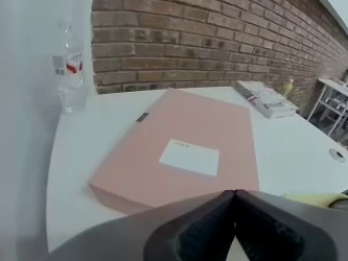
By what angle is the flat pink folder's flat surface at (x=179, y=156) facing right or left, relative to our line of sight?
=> Right by 5 degrees.
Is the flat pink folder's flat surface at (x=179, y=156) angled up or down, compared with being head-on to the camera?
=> Up.
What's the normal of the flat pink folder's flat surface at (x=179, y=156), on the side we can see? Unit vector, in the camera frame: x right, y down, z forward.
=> x=0.06, y=-0.76, z=-0.64
